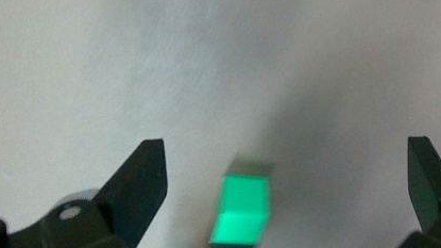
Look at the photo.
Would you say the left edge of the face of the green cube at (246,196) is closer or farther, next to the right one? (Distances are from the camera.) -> Closer
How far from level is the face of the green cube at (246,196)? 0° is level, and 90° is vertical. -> 89°
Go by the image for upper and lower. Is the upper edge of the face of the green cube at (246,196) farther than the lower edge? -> Yes
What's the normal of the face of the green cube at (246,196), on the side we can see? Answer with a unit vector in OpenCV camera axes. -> (0.13, -0.71, -0.69)
